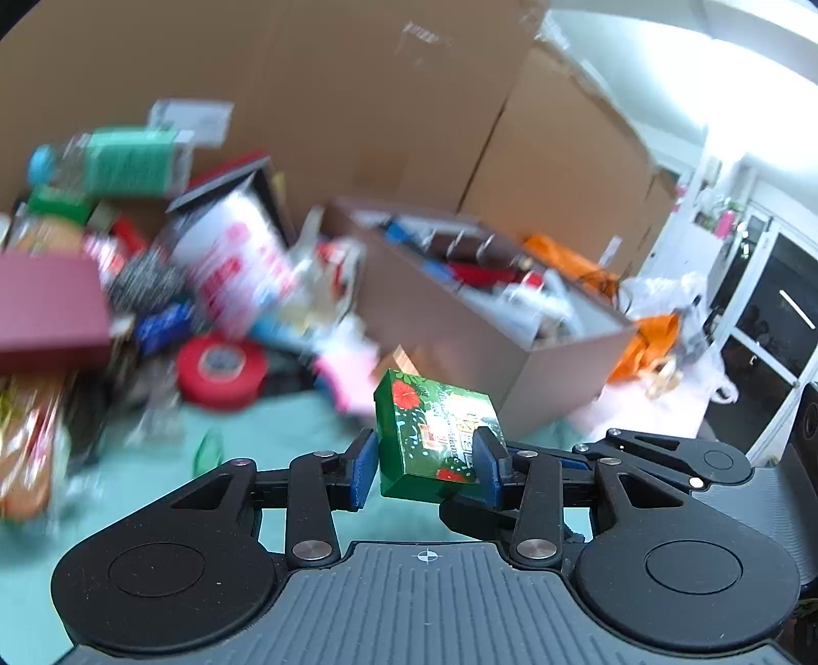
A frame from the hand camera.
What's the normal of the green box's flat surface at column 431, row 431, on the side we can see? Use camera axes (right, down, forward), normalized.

x=0.35, y=-0.75, z=-0.57

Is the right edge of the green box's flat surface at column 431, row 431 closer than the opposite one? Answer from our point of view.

No

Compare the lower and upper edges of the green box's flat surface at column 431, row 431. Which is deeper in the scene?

Upper

